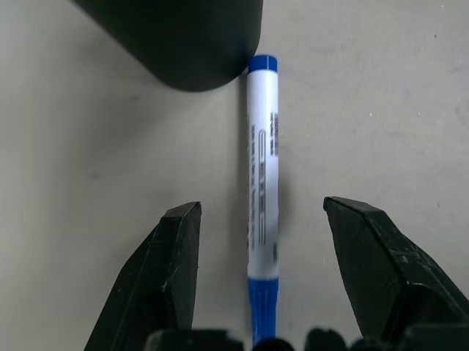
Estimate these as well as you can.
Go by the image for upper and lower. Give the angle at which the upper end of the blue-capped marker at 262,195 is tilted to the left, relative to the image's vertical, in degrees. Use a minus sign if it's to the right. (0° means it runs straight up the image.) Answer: 0
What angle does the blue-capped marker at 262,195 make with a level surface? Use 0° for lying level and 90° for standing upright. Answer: 1°.
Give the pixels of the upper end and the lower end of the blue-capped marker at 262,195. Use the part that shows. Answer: 262,55 and 262,344
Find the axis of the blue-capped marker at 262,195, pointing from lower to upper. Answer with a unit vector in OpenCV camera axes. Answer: [0.00, -1.00, 0.06]
